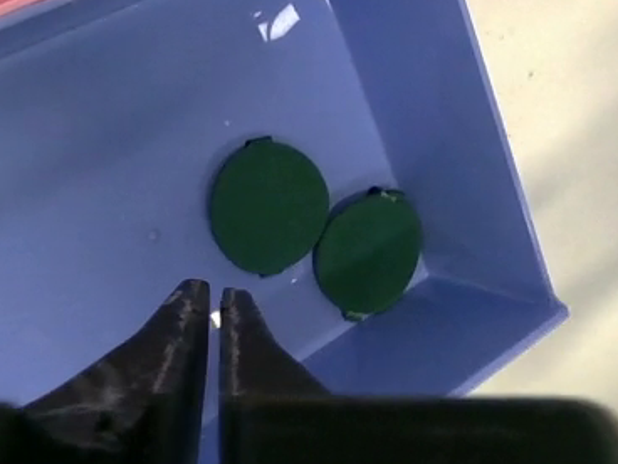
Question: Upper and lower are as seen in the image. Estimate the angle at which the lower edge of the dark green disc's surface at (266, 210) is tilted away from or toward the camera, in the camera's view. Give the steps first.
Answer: Normal (right, down, forward): [0.48, 0.09, -0.87]
Result: away by 4 deg

